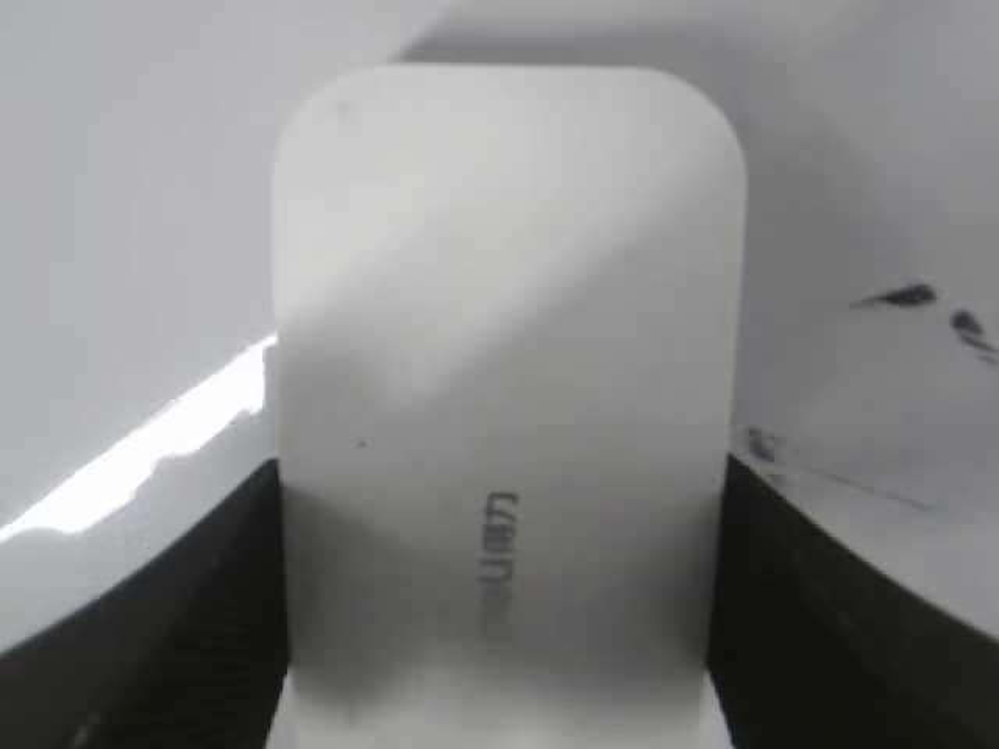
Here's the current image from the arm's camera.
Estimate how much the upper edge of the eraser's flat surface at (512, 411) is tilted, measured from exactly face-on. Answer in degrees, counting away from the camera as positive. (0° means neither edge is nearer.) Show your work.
Normal (right, down, forward): (-0.02, 0.16, -0.99)
Result: -12
